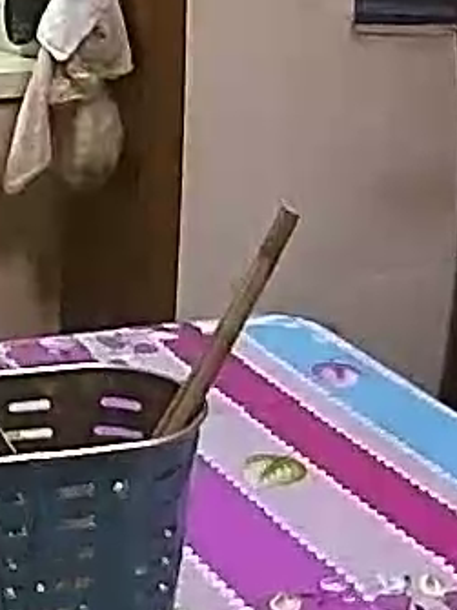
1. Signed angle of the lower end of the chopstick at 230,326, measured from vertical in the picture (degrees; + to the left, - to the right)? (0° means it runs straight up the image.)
29
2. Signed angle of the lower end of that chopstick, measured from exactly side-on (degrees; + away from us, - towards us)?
-5
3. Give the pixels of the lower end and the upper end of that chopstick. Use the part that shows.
165,442 and 292,209
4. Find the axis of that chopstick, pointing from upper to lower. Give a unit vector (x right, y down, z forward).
x=-0.48, y=0.87, z=-0.10
